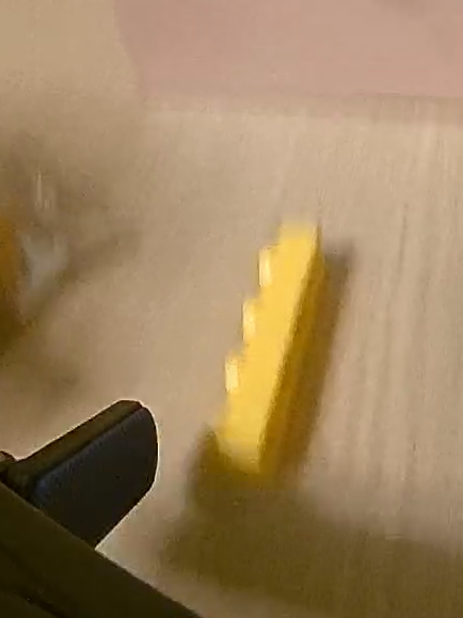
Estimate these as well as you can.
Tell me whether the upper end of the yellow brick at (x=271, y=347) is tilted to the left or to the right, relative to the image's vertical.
right

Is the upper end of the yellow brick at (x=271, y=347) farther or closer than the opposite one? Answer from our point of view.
farther

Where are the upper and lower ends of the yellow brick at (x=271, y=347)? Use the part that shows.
(x=300, y=223) and (x=244, y=471)

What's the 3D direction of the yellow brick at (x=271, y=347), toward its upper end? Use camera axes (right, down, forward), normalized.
(0.23, -0.81, 0.54)

